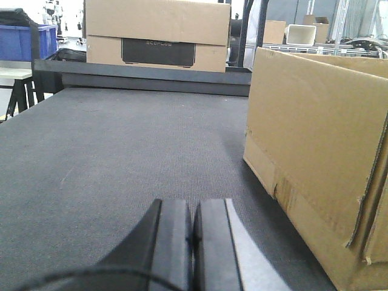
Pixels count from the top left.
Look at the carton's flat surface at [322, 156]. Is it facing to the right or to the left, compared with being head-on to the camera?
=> Left.
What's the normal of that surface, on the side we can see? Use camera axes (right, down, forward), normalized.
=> x=-0.99, y=0.03, z=-0.15
